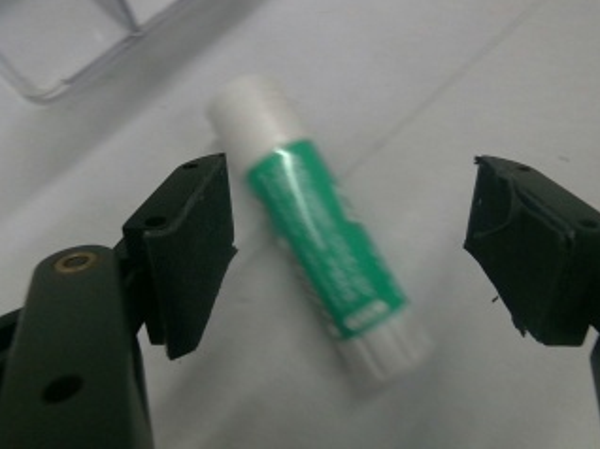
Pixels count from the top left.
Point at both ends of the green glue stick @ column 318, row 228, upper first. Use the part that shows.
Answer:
column 230, row 84 and column 406, row 372
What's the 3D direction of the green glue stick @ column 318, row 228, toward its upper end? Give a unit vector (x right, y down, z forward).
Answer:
x=-0.51, y=-0.84, z=0.18
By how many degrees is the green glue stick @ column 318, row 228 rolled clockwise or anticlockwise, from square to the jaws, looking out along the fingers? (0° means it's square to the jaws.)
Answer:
anticlockwise by 34 deg
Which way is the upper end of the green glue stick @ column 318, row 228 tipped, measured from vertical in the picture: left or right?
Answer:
left
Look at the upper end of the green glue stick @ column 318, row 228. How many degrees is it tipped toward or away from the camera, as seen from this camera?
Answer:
away by 10 deg
